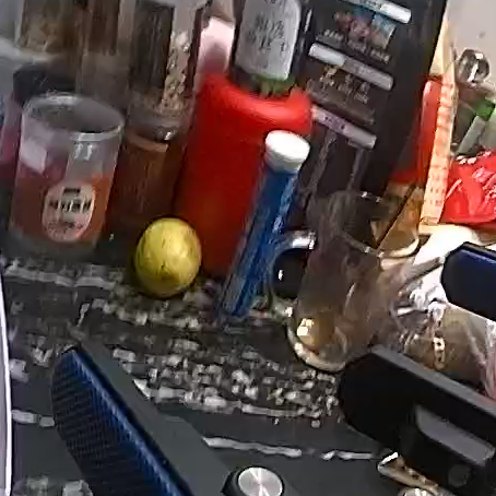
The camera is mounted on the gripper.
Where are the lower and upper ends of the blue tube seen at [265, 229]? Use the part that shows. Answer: [232, 322] and [292, 134]
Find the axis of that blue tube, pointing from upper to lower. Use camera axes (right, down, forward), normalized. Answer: [-0.28, 0.82, 0.50]
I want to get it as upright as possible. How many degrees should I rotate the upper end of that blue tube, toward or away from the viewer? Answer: Turn it 1° away from the viewer.
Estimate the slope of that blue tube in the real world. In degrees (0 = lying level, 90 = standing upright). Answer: 89°.
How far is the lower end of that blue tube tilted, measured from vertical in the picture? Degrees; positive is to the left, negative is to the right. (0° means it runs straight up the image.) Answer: 18
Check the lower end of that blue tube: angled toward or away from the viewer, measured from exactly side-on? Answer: Away.
